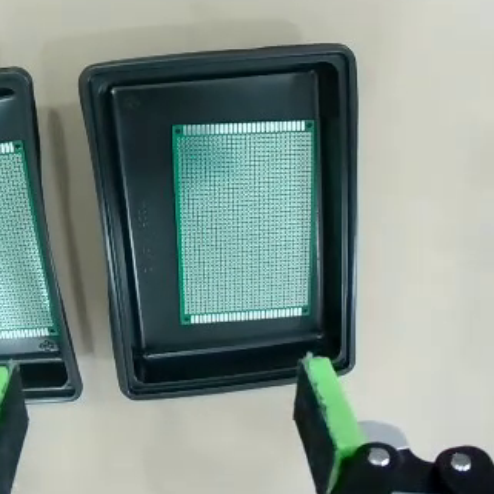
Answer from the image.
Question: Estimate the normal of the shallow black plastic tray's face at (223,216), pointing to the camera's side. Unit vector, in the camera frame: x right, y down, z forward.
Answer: (0.17, 0.35, -0.92)

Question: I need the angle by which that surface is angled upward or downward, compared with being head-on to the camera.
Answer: 17 deg downward

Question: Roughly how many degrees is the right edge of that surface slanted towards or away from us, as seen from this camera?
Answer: 8 deg away from us

